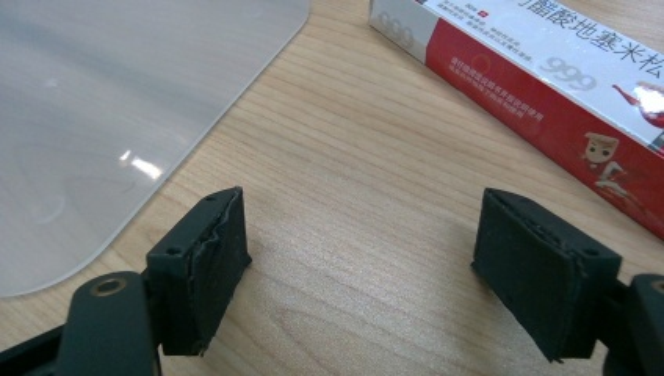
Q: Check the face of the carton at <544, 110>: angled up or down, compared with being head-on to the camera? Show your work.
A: Normal (right, down, forward): [-0.78, 0.50, -0.37]
Result: down
